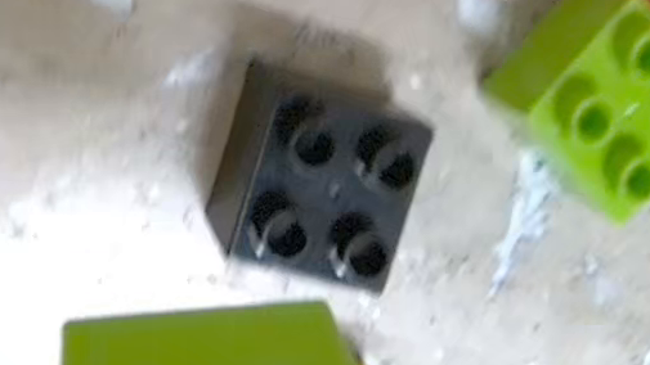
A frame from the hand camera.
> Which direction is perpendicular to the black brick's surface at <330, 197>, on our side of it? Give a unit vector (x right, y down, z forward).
(0.32, 0.32, -0.89)
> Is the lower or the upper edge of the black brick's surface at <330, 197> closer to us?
upper
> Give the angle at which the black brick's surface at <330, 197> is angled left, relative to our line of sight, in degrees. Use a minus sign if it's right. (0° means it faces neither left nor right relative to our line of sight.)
-20
